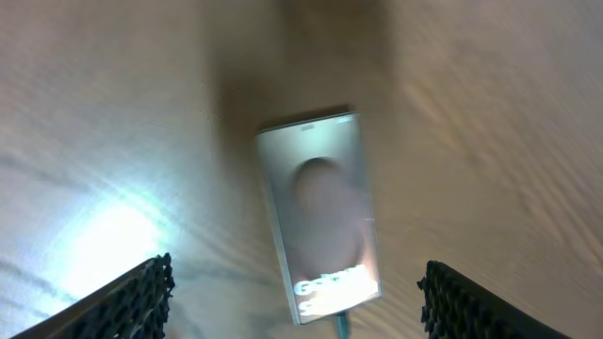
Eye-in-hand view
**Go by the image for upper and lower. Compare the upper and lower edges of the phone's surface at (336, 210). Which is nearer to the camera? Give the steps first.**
Normal (right, down, forward): x=0.22, y=0.16, z=-0.96
Result: Upper.

